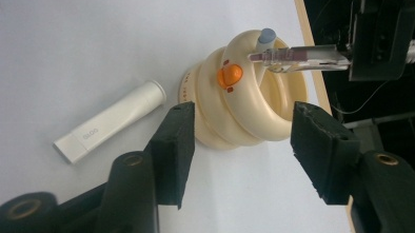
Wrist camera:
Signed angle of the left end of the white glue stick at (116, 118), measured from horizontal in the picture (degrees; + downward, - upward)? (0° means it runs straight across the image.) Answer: 33
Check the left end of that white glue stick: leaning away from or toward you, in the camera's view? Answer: Toward.
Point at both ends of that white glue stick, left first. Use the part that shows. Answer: (61, 153) and (162, 88)
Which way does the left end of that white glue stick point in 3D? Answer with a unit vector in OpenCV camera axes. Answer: x=-0.60, y=0.54, z=-0.59
